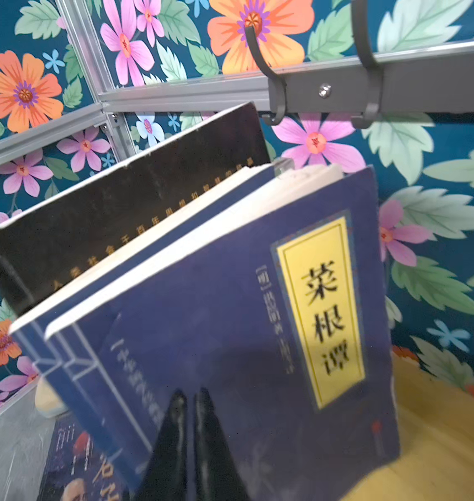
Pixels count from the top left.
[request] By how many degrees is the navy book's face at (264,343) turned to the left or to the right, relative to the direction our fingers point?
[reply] 17° to the right
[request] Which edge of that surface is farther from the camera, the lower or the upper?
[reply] the lower edge
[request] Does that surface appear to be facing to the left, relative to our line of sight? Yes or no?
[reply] no
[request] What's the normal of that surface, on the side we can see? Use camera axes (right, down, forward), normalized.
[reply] [0.46, 0.29, -0.84]
